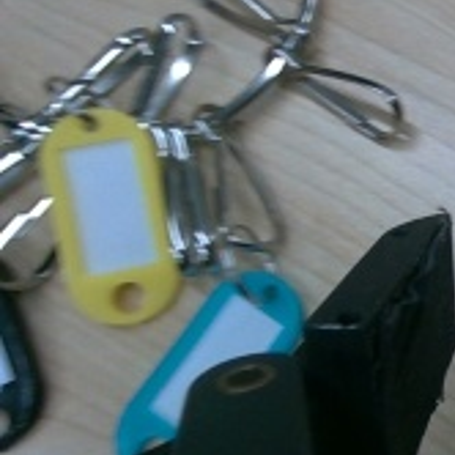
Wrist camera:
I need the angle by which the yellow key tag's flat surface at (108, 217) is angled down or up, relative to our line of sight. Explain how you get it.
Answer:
Normal (right, down, forward): (-0.38, -0.06, -0.92)
Result: 5 degrees up
